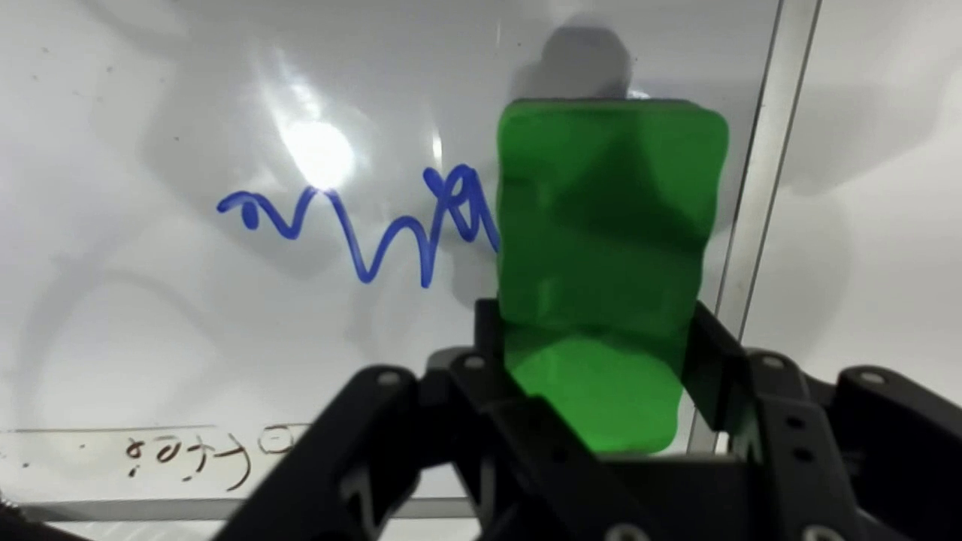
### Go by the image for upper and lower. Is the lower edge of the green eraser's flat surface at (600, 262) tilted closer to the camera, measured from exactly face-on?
No

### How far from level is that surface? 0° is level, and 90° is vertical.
8 degrees

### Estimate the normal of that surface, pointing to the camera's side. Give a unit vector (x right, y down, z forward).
(-0.03, 0.32, -0.95)

